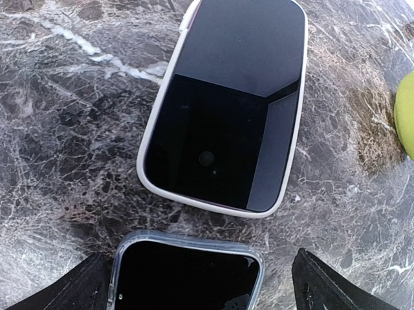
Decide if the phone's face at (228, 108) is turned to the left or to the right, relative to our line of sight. Right
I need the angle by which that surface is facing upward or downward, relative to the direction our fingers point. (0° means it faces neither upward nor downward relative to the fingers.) Up by 29 deg
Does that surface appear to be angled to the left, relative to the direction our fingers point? No
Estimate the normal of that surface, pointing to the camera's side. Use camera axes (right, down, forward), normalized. x=0.25, y=-0.07, z=-0.97
